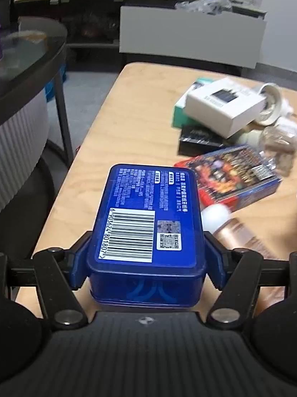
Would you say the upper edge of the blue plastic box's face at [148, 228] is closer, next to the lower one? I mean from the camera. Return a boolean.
false
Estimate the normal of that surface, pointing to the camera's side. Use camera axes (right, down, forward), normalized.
x=0.01, y=-0.75, z=-0.66
